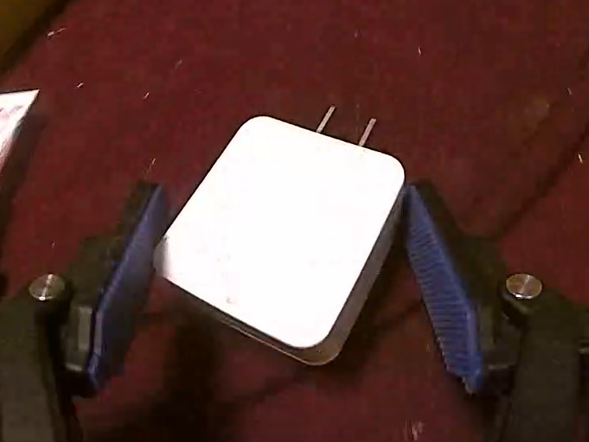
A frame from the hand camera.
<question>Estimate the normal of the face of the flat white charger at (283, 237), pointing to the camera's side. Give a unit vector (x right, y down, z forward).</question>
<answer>x=-0.16, y=-0.41, z=-0.90</answer>
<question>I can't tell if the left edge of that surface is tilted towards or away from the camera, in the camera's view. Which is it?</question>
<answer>away from the camera</answer>
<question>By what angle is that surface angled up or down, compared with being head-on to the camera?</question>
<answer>up by 23°</answer>
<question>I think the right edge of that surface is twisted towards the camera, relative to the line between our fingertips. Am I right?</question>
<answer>yes</answer>
